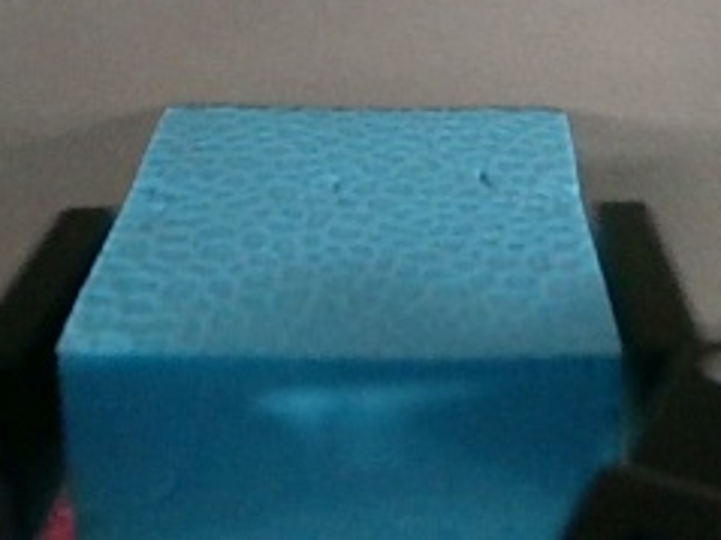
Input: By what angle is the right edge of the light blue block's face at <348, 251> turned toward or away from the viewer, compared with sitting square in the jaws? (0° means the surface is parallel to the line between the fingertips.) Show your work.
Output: Normal (right, down, forward): [0.00, -0.83, -0.55]
Line between the fingertips: [1.00, 0.00, -0.06]
Result: 2° away
